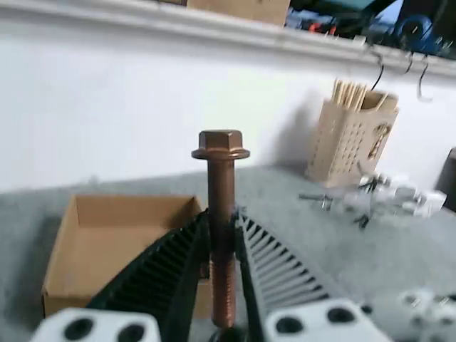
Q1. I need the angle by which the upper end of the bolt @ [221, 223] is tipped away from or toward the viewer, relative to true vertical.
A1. 11 deg away

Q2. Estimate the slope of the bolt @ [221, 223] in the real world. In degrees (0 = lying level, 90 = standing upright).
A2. 75 deg

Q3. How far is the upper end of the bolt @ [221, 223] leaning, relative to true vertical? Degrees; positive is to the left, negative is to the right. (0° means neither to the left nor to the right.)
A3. 10

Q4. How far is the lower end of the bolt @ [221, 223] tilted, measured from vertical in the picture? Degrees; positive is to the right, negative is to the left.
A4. 1

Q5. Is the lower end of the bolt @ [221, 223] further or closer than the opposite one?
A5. further

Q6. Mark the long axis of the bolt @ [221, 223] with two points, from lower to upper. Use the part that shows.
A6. [223, 327] and [220, 130]

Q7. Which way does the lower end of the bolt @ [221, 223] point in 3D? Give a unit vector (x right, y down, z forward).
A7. x=0.01, y=0.98, z=0.21

